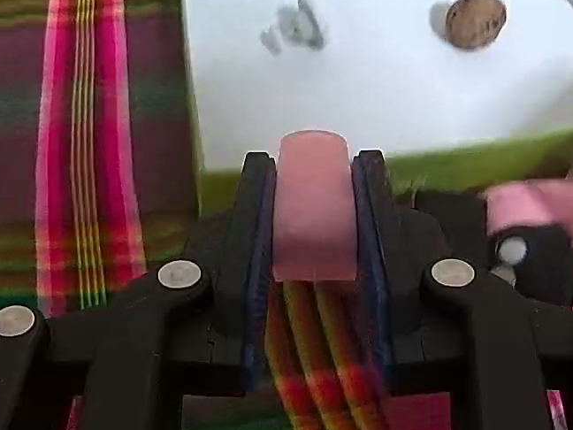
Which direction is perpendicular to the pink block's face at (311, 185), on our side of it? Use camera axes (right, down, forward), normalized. [-0.02, -0.57, -0.82]
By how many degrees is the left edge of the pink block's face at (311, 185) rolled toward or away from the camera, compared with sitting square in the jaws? 0°
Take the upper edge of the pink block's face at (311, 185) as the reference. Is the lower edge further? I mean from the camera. no
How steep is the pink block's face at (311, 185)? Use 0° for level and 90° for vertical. 10°
